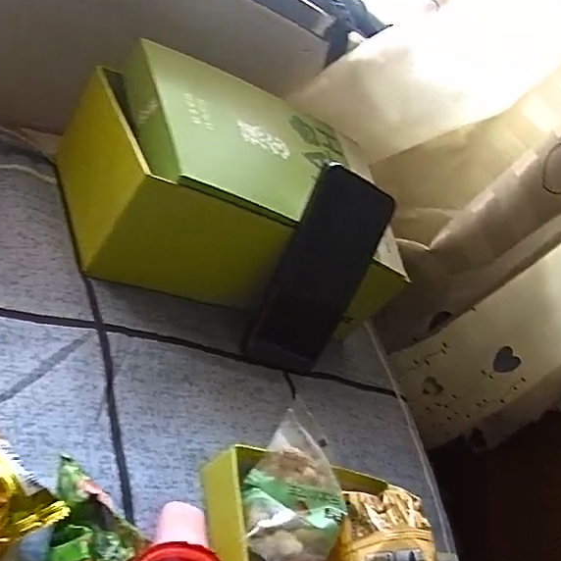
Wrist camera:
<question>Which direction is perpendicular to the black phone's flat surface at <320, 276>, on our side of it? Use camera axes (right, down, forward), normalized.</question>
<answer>(0.48, 0.43, -0.77)</answer>
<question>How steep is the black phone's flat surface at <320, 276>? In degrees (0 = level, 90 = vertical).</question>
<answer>68 degrees.</answer>
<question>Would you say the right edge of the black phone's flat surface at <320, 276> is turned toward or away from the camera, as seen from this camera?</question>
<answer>Away.</answer>
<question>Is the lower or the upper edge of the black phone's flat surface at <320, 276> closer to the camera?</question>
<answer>Upper.</answer>
